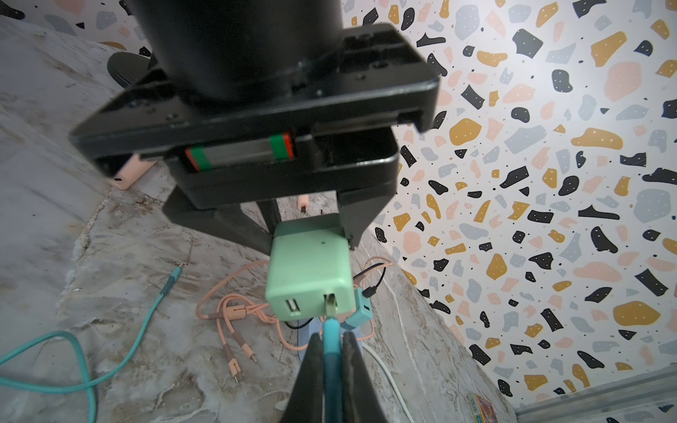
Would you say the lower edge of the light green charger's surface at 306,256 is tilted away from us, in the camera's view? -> no
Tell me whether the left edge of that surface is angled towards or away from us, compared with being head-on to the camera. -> away
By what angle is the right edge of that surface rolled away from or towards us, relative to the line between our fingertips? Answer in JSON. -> {"direction": "towards", "degrees": 8}
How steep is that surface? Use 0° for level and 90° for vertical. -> 47 deg
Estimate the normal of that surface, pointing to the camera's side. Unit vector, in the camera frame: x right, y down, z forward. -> x=-0.12, y=-0.78, z=-0.62
